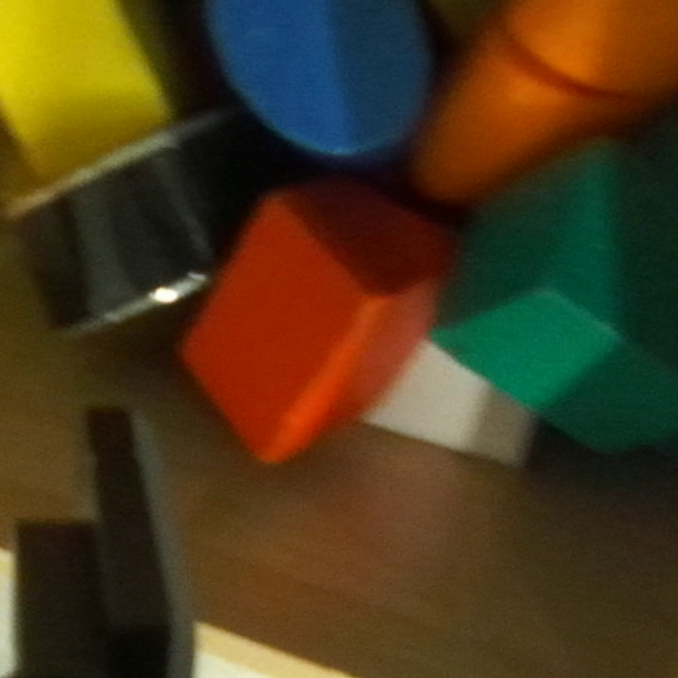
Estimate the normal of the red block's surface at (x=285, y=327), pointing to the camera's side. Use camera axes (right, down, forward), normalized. [-0.65, 0.09, -0.75]
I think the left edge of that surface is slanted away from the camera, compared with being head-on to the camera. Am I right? yes
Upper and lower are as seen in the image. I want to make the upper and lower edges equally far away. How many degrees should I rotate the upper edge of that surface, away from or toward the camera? turn it 7 deg away from the camera
